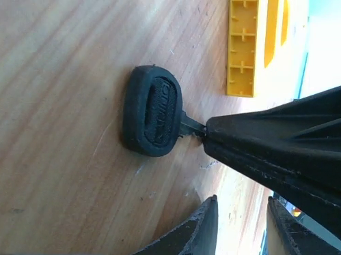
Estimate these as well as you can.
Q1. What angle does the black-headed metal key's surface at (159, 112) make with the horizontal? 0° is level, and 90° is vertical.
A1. 5°

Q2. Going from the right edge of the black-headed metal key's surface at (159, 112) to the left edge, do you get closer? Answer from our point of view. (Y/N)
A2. Y

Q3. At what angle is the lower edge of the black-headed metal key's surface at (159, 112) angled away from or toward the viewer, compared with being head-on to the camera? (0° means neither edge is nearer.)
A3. 7° away

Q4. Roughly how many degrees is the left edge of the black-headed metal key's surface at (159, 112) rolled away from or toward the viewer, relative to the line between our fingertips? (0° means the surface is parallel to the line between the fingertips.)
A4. 69° toward

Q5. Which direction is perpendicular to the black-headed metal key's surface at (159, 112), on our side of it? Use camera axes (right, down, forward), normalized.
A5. x=0.83, y=0.09, z=-0.55

